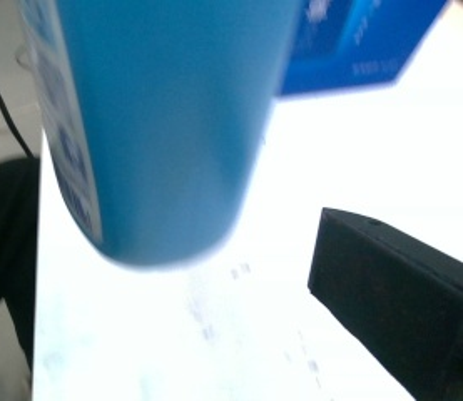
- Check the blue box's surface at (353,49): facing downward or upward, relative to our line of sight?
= down
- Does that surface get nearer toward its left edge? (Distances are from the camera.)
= yep
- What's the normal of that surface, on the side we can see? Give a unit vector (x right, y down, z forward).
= (0.27, 0.80, -0.54)
